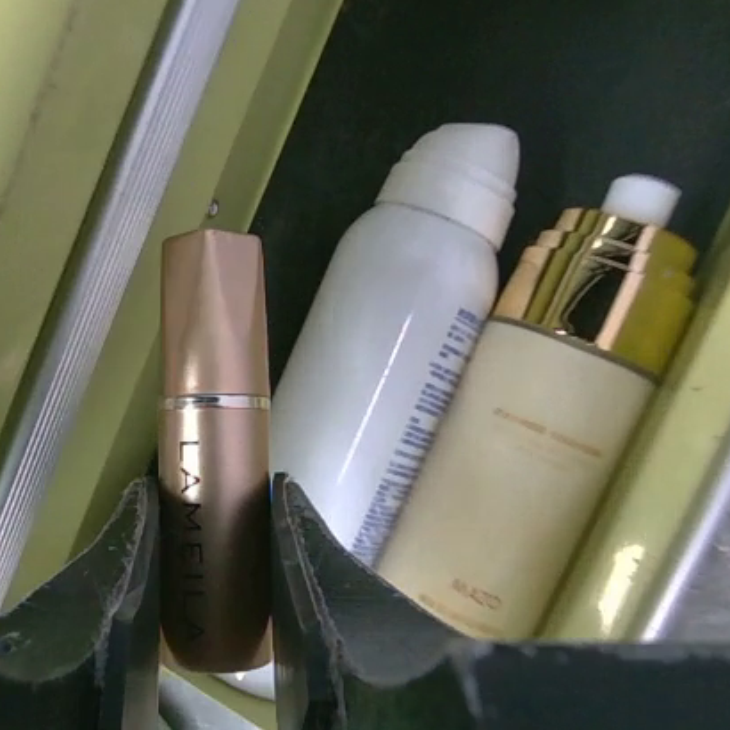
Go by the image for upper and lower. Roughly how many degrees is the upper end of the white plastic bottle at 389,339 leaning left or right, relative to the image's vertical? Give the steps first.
Ends: upper 471,117; lower 312,542
Result: Right by 20 degrees.
